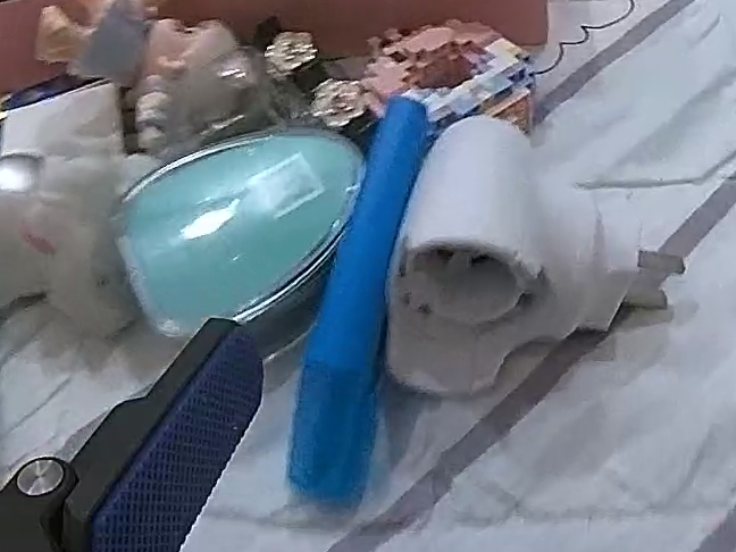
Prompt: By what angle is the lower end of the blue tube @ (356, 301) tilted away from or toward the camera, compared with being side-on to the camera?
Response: Toward the camera by 14 degrees

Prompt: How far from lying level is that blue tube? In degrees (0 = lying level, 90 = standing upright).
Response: 15 degrees

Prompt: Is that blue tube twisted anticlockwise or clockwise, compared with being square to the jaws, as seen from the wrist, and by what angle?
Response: Clockwise by 10 degrees

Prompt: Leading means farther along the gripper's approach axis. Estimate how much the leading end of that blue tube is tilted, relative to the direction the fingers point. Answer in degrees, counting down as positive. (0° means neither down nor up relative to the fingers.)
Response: -46

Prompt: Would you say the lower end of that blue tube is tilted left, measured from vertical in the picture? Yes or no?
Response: Yes

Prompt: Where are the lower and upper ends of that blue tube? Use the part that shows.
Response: (316, 508) and (407, 95)

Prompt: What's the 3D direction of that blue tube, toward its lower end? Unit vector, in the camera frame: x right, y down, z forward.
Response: (-0.22, 0.94, -0.25)

